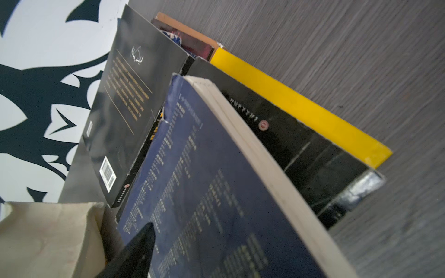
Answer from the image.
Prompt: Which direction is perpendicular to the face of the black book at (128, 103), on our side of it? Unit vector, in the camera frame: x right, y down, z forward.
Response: (-0.50, -0.04, -0.87)

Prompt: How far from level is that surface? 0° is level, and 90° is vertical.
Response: 4 degrees

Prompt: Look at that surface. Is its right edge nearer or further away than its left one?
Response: Nearer

